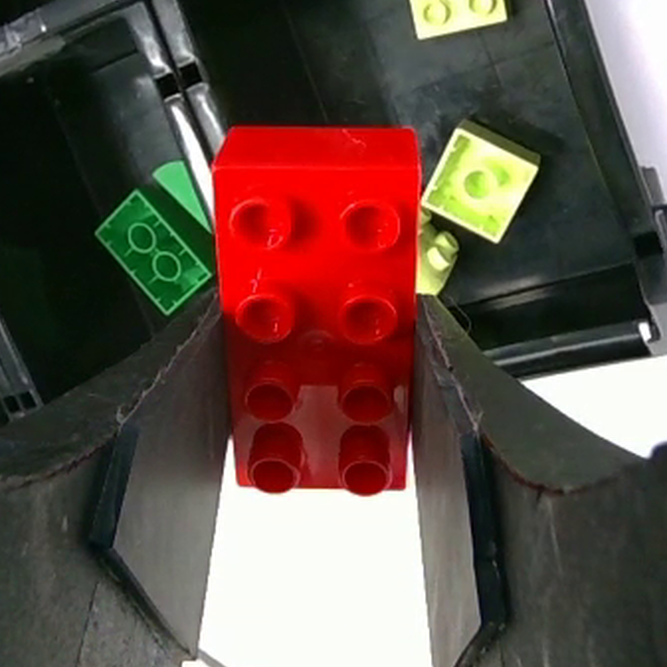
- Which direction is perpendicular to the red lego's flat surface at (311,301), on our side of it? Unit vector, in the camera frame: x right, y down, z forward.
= [-0.06, 0.54, -0.84]
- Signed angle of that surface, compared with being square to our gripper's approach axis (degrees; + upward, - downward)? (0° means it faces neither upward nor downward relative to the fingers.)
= 26
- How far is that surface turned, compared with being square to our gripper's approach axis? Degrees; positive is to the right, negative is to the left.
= -2
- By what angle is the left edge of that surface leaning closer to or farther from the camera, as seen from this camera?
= Farther from the camera by 6 degrees
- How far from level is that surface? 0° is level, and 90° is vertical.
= 16 degrees
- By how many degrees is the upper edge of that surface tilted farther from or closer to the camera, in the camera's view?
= Closer to the camera by 31 degrees
